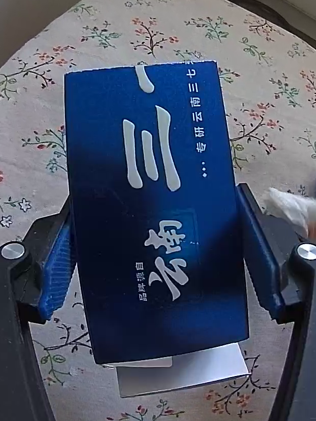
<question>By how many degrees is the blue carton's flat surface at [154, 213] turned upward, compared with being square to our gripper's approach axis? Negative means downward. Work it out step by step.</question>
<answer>Normal (right, down, forward): [0.12, 0.04, -0.99]
Fingers: [0.00, -0.54, 0.84]
Result: 31</answer>
